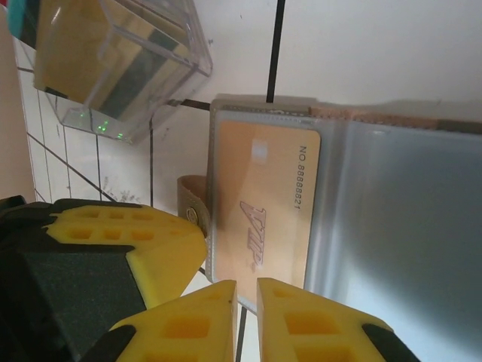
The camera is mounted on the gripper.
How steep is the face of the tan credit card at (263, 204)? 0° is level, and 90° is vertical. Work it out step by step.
Normal (right, down, forward): [-0.71, 0.14, -0.69]
Up: [-0.71, 0.15, -0.68]
Result: 1°
